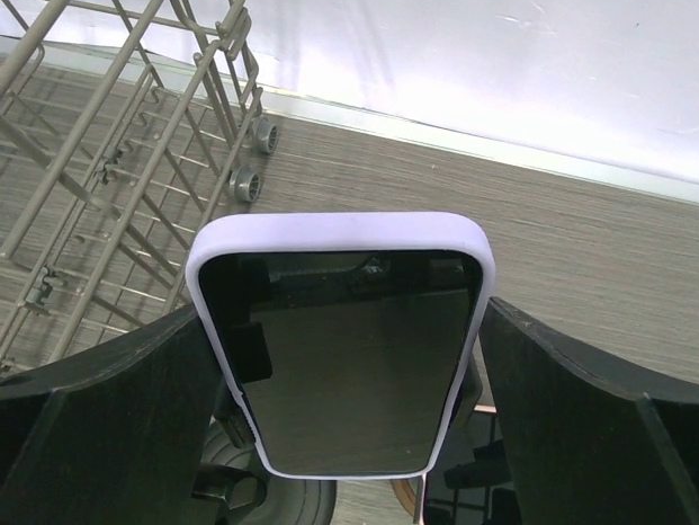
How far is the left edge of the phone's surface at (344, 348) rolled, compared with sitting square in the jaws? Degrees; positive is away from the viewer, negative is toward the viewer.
-2
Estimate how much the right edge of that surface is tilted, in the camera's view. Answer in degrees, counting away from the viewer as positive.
0
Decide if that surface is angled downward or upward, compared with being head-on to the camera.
Downward
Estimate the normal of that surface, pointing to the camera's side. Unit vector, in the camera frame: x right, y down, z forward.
[0.01, 0.67, -0.74]
